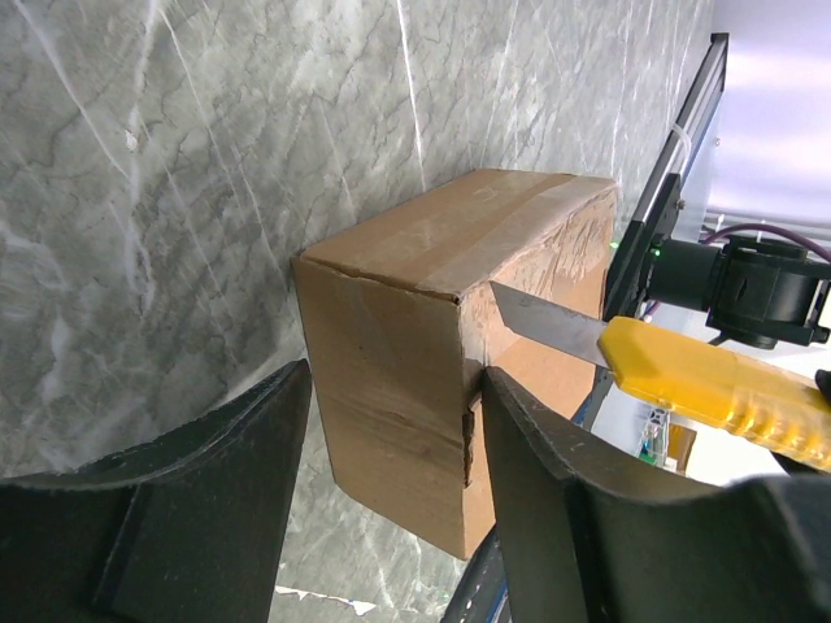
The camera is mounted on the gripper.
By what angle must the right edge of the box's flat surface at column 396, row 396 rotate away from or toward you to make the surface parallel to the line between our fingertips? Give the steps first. Normal (right, down, forward): (-0.58, 0.43, -0.69)
Line between the fingertips: (1.00, 0.01, 0.00)
Result: turn it 35° away from me
